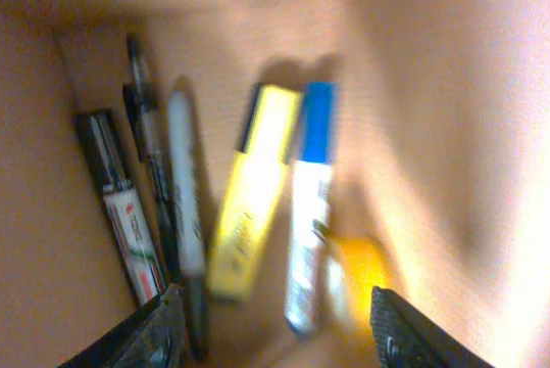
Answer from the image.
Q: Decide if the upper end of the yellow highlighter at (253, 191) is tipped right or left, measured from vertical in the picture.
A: right
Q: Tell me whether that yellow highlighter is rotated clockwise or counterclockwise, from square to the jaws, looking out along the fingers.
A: clockwise
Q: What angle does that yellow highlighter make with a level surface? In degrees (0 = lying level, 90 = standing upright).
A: 2°
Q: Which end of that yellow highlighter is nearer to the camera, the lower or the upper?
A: upper
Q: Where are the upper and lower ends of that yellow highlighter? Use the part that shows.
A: (281, 87) and (224, 299)
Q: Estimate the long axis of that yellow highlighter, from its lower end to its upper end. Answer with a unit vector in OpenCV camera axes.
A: x=0.26, y=-0.93, z=-0.26
